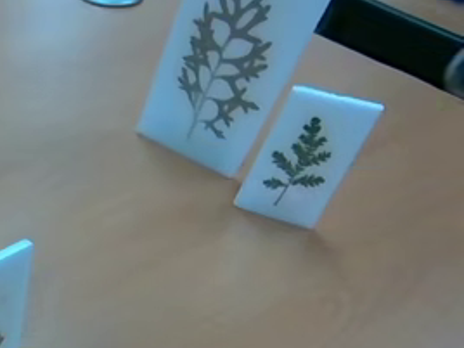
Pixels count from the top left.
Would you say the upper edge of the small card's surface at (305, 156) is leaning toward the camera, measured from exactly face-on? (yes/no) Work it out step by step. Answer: Normal (right, down, forward): (-0.09, 0.48, -0.87)
Result: yes
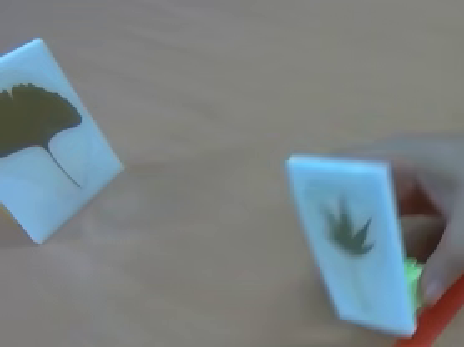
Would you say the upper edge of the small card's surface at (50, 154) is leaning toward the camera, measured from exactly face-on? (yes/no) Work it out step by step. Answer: Normal (right, down, forward): (0.81, 0.13, -0.58)
Result: yes
